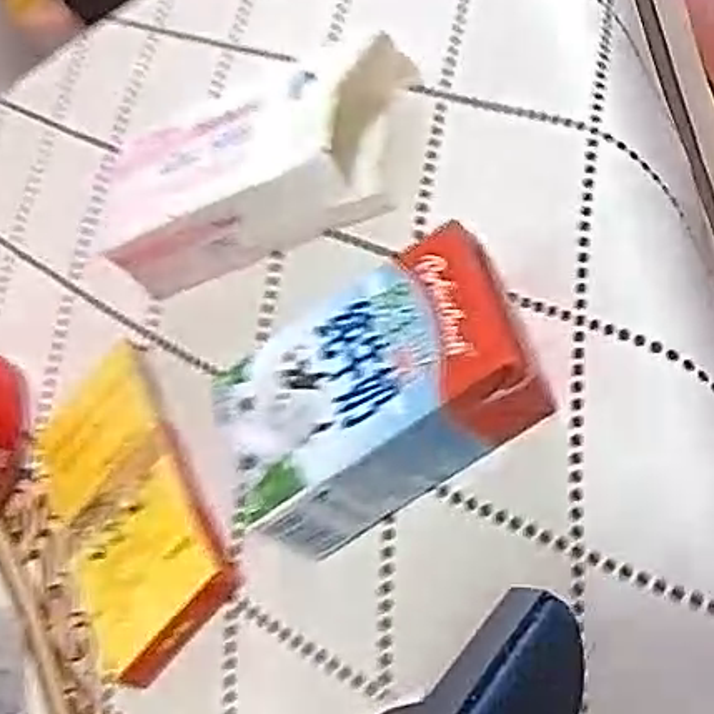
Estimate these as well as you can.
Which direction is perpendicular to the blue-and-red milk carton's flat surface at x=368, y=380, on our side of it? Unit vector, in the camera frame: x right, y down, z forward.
[-0.51, -0.39, -0.77]
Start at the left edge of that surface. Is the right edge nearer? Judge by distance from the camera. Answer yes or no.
Yes
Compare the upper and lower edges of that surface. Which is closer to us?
Lower
